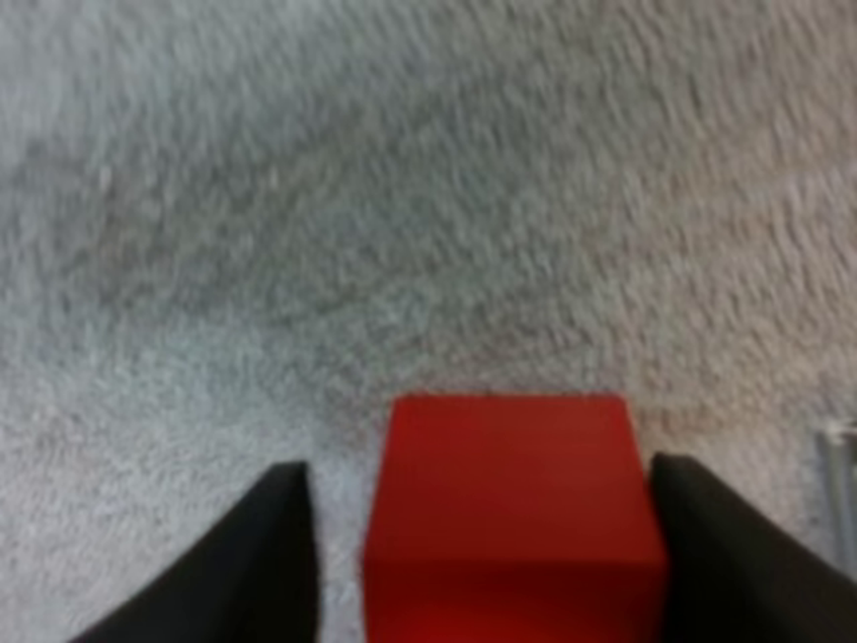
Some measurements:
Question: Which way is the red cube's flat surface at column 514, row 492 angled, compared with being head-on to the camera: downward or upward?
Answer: Upward.

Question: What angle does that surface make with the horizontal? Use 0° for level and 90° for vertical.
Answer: 90 deg.

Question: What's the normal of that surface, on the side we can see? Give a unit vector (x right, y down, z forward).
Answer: (0.00, -0.90, -0.43)

